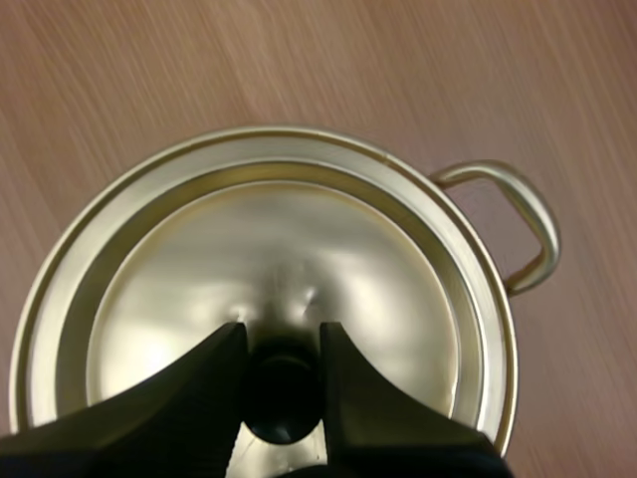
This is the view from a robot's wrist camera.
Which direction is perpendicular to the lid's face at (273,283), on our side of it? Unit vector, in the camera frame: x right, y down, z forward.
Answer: x=0.04, y=-0.03, z=-1.00
